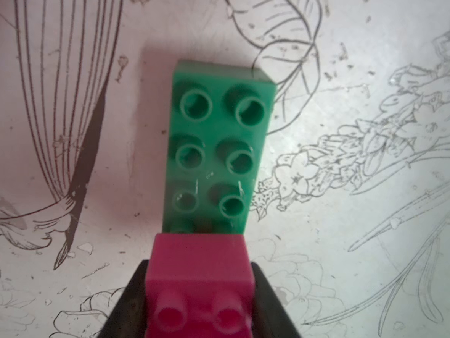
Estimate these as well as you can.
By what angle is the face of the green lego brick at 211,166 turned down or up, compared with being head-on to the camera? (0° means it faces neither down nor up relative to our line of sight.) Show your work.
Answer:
Normal (right, down, forward): [0.06, 0.50, -0.86]
Result: Down by 30 degrees
